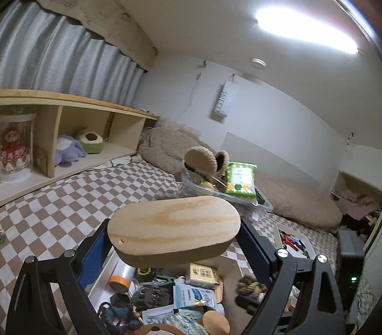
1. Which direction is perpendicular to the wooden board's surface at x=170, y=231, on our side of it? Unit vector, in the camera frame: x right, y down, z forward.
[0.10, -0.81, -0.58]
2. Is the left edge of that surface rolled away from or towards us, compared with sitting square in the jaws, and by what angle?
1 deg towards
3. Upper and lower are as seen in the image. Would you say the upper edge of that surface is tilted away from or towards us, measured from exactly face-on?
away
